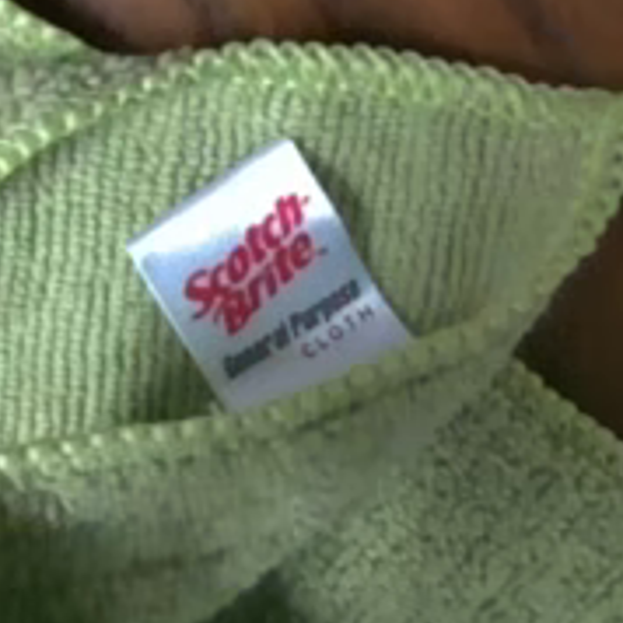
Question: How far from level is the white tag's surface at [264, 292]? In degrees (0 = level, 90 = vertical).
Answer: 5 deg

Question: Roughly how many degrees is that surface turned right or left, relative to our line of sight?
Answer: 4 deg right

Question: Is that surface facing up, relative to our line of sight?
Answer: No

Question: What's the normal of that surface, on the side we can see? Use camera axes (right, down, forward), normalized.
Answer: (0.11, 0.19, -0.97)

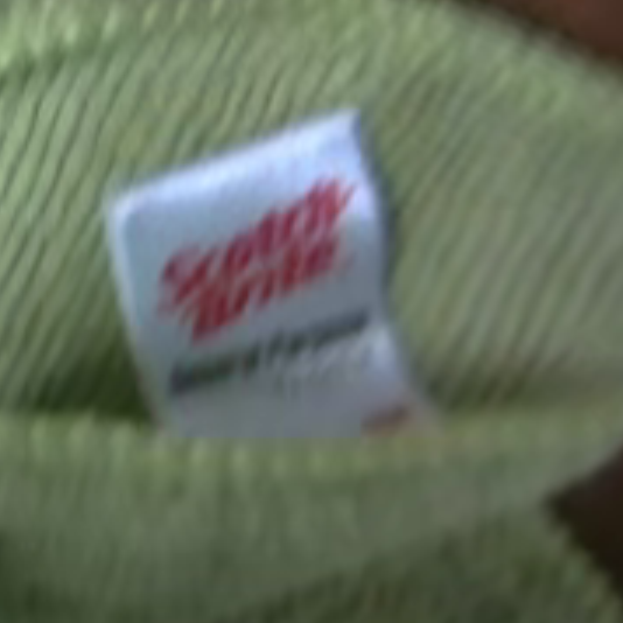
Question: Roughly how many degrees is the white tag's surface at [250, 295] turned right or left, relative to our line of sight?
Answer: 19 deg right

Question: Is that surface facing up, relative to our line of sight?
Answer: No

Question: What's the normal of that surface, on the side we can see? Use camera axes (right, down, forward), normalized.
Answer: (0.35, 0.27, -0.90)

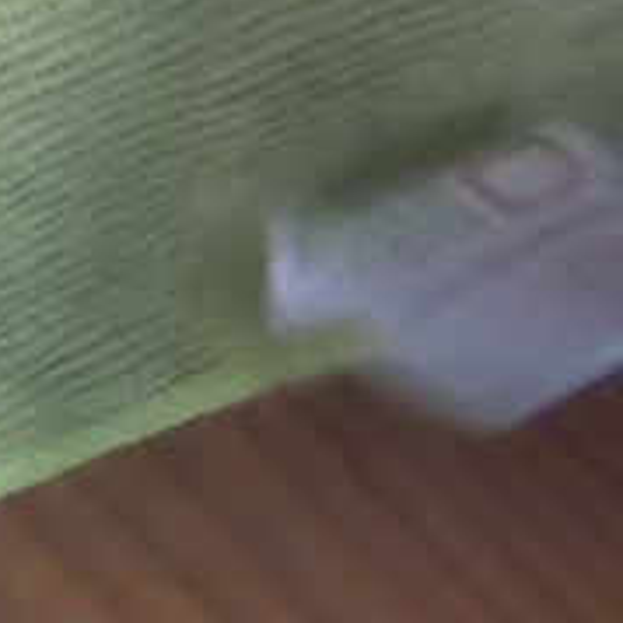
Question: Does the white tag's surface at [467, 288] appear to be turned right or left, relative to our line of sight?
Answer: Right

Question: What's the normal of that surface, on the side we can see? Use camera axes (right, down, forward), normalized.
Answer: (0.27, 0.40, -0.87)

